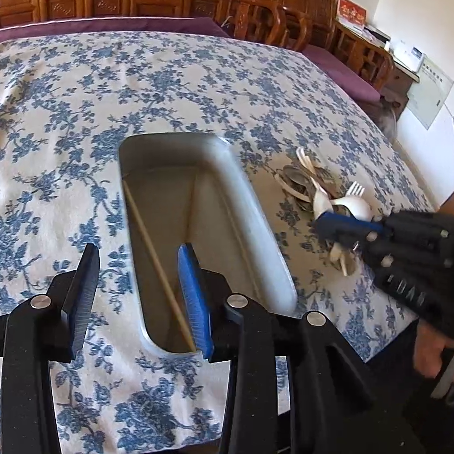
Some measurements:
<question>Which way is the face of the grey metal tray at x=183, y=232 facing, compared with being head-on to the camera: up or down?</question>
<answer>up</answer>
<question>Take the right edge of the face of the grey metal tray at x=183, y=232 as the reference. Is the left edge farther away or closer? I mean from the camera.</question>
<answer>closer</answer>
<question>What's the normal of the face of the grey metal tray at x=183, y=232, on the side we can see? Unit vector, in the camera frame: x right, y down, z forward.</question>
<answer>x=0.33, y=-0.50, z=-0.80</answer>
